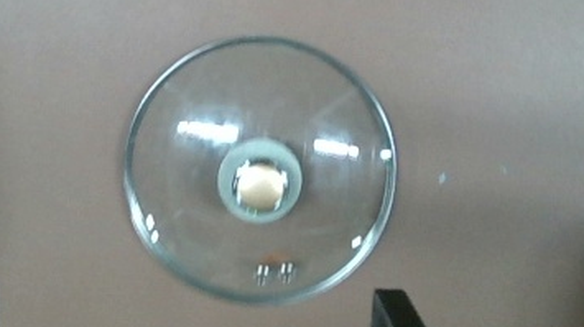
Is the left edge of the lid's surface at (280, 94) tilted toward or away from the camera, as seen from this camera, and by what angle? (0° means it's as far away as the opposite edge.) 3 degrees toward
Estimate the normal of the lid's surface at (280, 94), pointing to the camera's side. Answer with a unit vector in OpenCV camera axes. [0.07, 0.18, -0.98]
